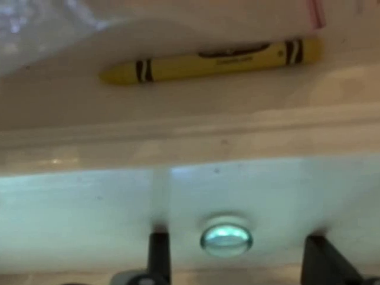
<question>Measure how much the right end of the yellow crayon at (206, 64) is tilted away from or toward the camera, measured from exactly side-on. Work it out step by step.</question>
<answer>Ends: right (322, 49); left (99, 78)
Axis, left to right (right, down, forward): (0.99, -0.08, -0.10)
Result: toward the camera by 3°</answer>
